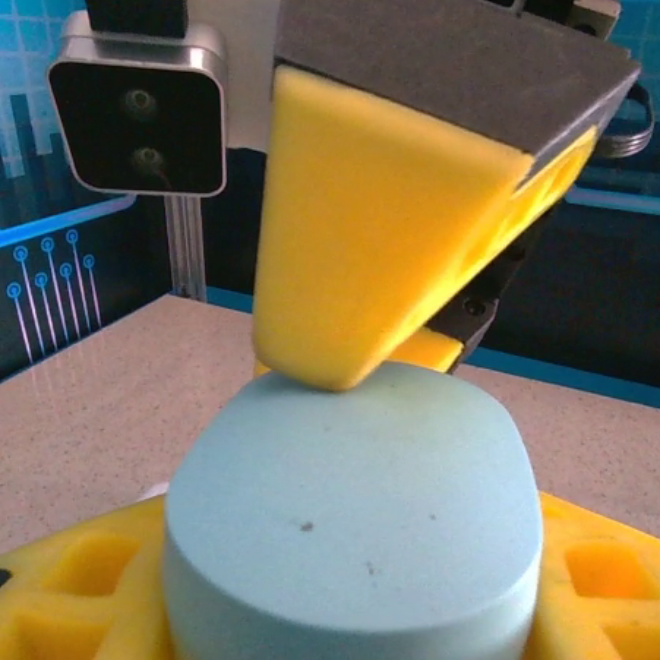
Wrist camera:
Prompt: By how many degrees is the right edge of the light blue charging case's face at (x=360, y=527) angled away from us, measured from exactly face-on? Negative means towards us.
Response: 6

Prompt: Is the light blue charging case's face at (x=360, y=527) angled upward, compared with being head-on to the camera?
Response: yep

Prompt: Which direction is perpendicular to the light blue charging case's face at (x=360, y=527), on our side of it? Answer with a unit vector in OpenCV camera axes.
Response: [0.05, -0.91, -0.42]

